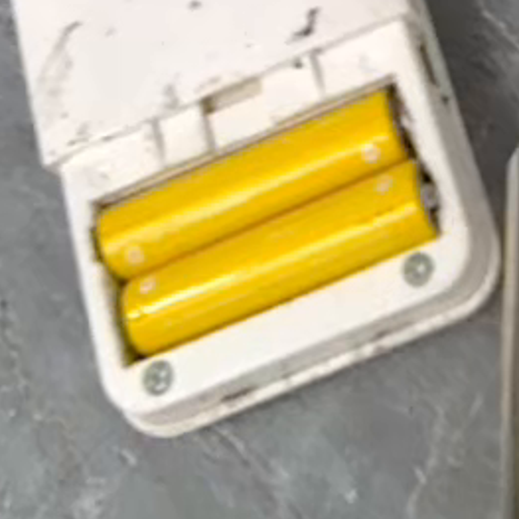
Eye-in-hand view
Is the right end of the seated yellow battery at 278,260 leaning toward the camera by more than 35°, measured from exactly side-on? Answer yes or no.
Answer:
No
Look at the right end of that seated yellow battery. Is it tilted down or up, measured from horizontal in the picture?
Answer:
Up
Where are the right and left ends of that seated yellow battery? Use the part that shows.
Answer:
427,195 and 121,329
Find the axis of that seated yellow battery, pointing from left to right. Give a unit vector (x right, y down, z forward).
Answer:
x=0.89, y=-0.35, z=-0.31
